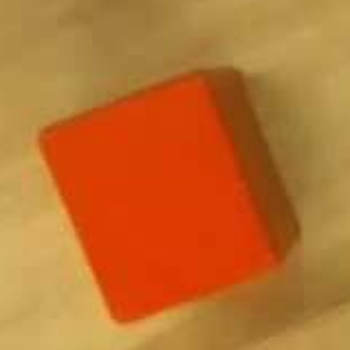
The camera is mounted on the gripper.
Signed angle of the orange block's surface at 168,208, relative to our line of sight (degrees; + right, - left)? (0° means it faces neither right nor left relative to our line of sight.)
-10
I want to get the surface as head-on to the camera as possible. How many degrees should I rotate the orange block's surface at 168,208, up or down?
Turn it up by 8°.
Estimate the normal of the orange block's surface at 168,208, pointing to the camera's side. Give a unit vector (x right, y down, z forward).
[-0.17, 0.11, -0.98]
